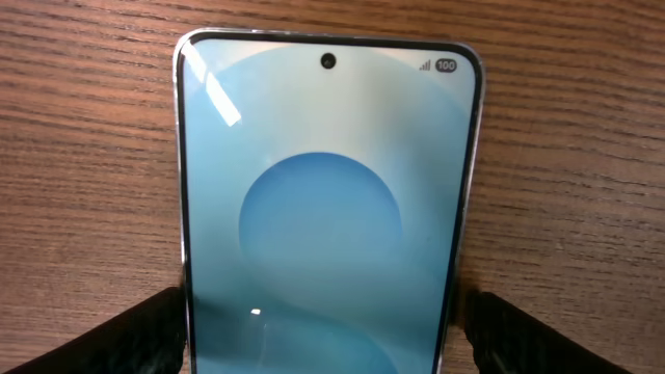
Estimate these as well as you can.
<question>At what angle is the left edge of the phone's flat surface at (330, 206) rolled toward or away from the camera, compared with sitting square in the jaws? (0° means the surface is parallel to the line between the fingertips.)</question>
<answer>1 degree toward</answer>
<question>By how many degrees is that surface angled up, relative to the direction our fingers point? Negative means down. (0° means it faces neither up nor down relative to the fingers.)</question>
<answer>12</answer>
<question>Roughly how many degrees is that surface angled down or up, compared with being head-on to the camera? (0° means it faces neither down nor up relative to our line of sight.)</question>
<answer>17 degrees down</answer>
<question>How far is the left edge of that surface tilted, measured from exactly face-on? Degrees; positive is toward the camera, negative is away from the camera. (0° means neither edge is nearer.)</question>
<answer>0</answer>
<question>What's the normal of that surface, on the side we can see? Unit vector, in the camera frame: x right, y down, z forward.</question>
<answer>x=0.01, y=0.23, z=-0.97</answer>
